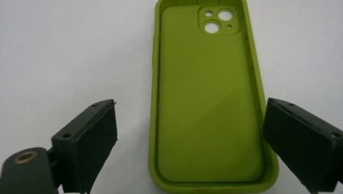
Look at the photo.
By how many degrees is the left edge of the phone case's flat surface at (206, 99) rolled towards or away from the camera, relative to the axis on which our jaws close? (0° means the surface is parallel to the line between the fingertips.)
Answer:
Away by 4 degrees.
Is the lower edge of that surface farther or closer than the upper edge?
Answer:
Closer.
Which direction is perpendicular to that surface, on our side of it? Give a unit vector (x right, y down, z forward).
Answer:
[-0.07, -0.35, -0.93]
